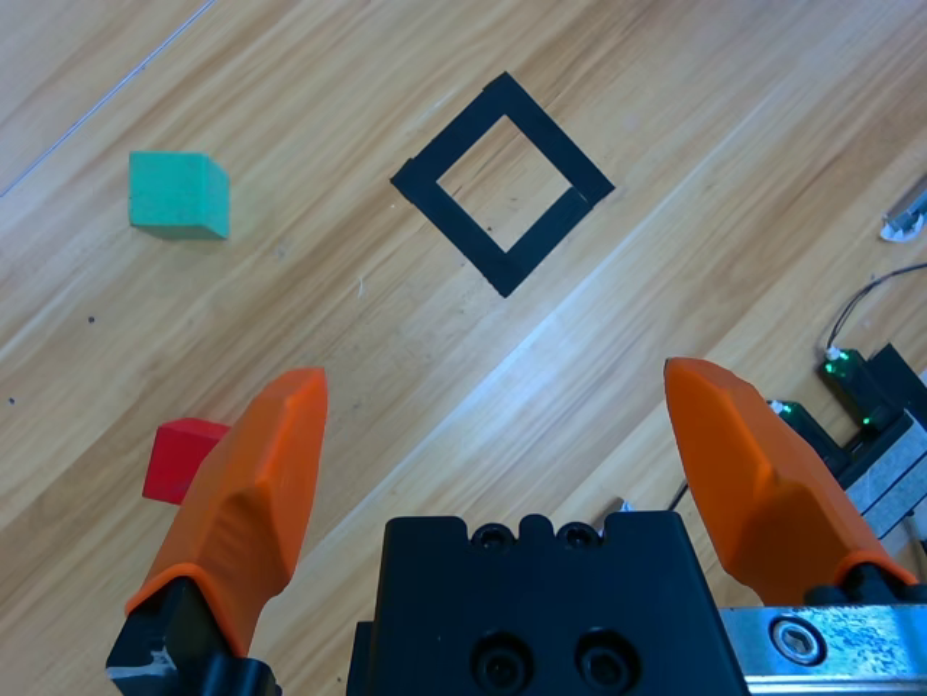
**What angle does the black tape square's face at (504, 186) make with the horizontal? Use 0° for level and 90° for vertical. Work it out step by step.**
Normal (right, down, forward): [0.08, -0.01, -1.00]
Up: [0.08, -0.01, -1.00]
Result: 0°.

